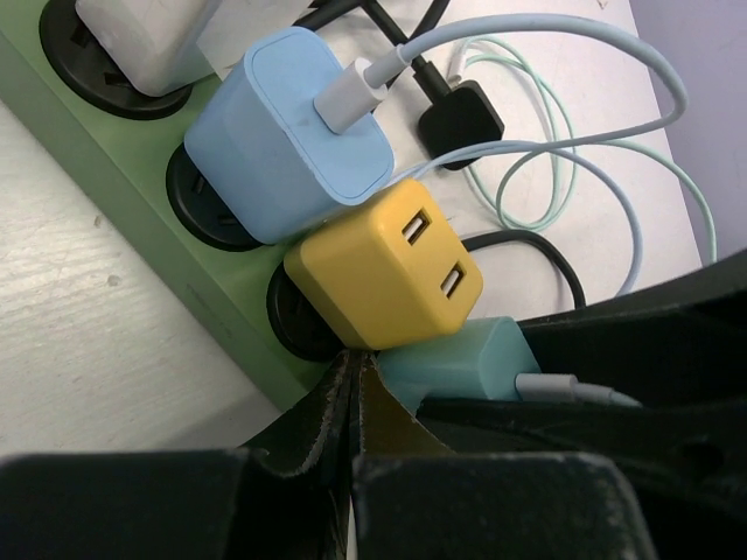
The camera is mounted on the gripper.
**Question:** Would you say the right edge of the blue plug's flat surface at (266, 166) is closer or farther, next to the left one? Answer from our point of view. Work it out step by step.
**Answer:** Normal (right, down, forward): x=-0.50, y=0.59, z=-0.64
Result: closer

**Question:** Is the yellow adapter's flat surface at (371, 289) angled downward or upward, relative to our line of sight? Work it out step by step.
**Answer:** Normal (right, down, forward): x=-0.43, y=0.58, z=-0.70
Result: down

